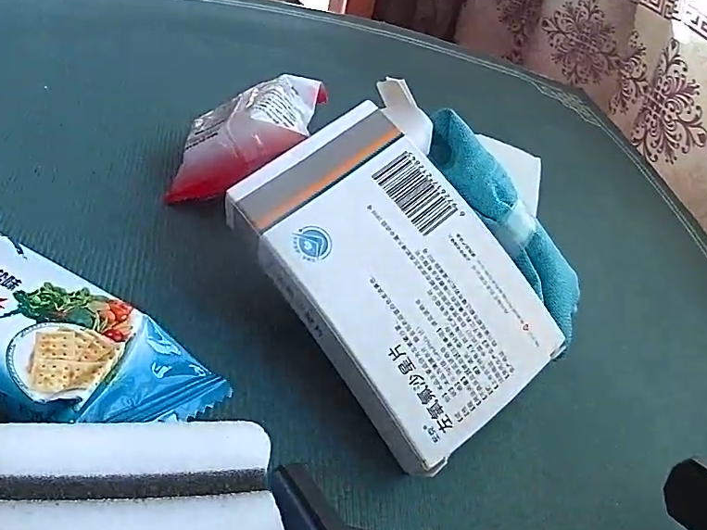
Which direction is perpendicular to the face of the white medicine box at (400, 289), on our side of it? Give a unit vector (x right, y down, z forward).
(0.15, -0.36, -0.92)
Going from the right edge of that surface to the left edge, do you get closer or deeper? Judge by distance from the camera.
closer
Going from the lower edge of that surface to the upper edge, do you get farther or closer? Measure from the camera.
farther
